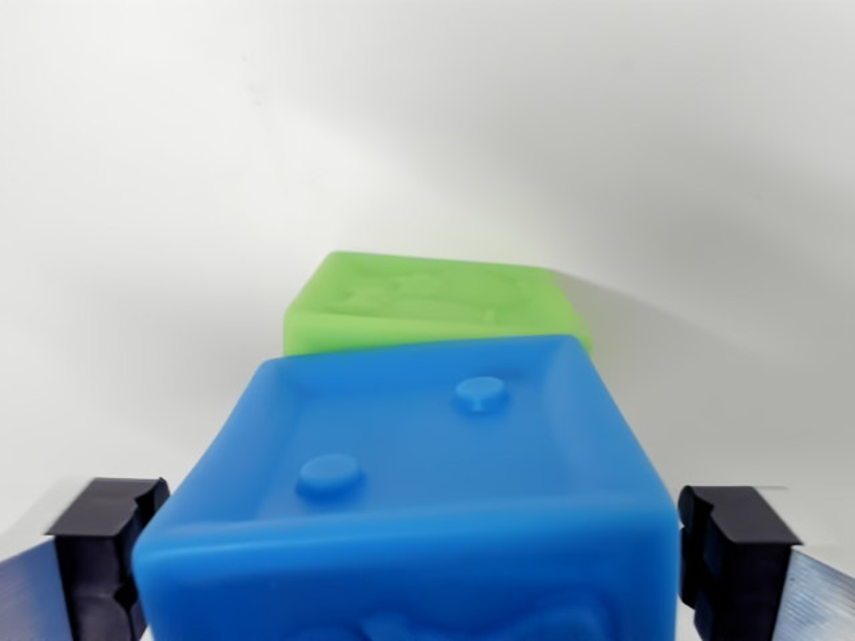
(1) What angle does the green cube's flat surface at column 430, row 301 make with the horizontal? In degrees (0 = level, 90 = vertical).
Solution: 87 degrees
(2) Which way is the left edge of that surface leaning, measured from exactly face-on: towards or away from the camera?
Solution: Towards
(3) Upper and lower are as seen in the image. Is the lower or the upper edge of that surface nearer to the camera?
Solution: The lower edge
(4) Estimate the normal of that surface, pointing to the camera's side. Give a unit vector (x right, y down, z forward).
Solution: [0.07, -0.95, -0.31]
